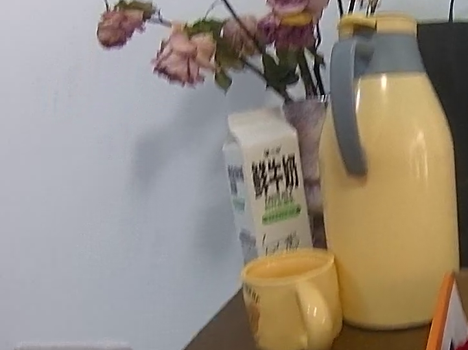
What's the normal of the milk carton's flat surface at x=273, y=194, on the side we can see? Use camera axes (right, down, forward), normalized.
(0.31, 0.02, -0.95)

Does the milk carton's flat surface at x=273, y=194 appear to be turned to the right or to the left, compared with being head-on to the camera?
to the right

